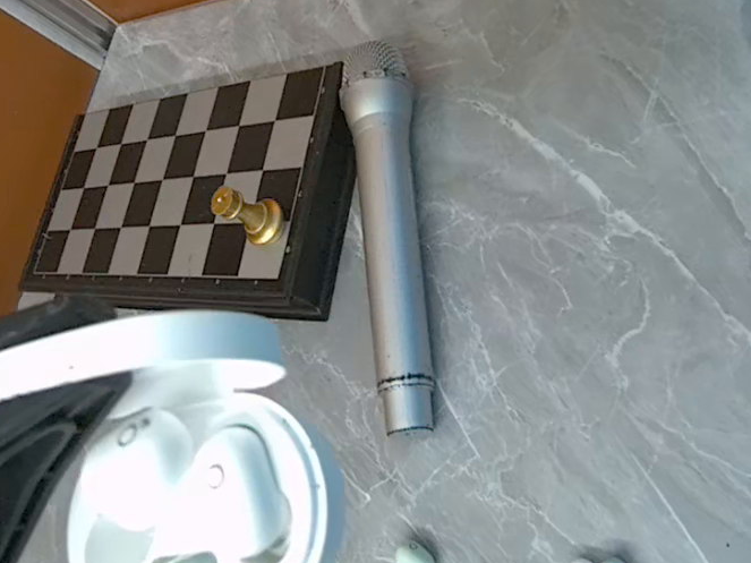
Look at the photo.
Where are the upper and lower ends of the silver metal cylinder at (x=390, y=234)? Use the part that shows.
(x=369, y=43) and (x=412, y=431)
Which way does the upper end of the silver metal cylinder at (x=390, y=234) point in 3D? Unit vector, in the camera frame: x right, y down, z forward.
x=-0.10, y=-0.94, z=0.34
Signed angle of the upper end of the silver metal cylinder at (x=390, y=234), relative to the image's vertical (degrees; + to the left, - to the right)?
6
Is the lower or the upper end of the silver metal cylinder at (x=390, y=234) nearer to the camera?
Lower
